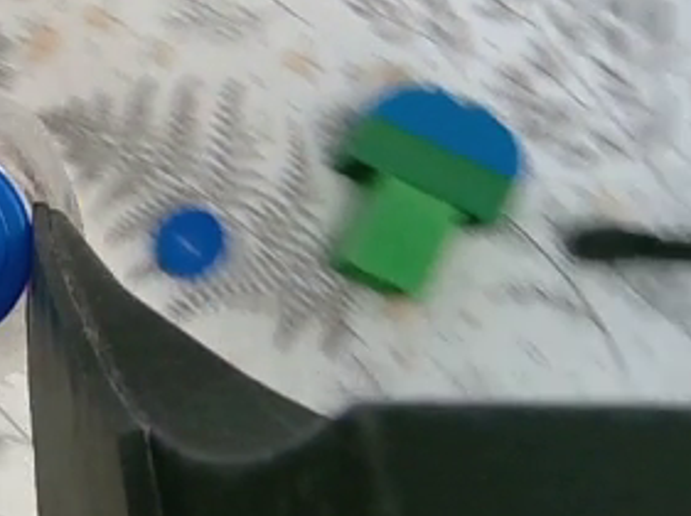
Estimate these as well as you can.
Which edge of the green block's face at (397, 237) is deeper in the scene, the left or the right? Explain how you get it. Normal (right, down, forward): (0.27, -0.10, -0.96)
Result: right
